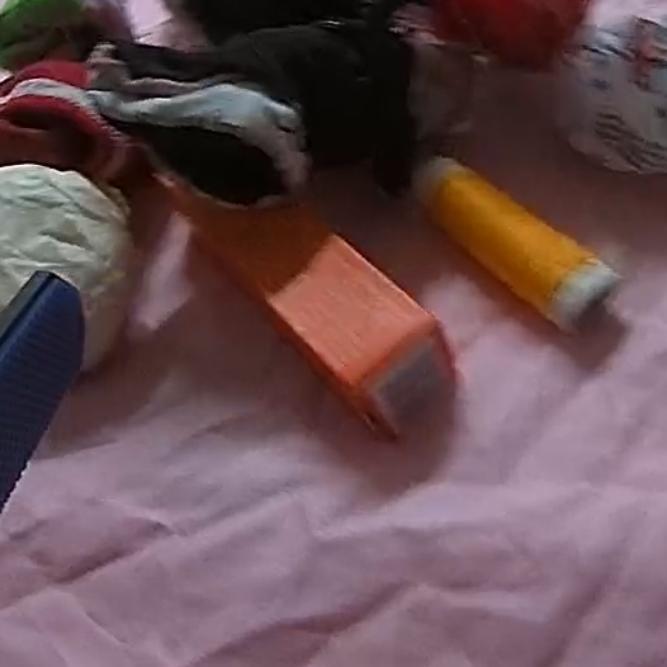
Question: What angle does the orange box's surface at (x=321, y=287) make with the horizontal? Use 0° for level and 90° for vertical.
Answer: 4°.

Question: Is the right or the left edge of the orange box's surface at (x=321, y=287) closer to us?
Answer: The right edge.

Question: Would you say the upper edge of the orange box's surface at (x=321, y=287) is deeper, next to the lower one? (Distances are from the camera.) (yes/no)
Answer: Yes.

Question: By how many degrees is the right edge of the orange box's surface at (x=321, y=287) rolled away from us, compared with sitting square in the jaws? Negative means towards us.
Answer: -11

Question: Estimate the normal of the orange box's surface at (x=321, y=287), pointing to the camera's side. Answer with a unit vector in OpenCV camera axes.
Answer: (-0.24, -0.54, -0.81)

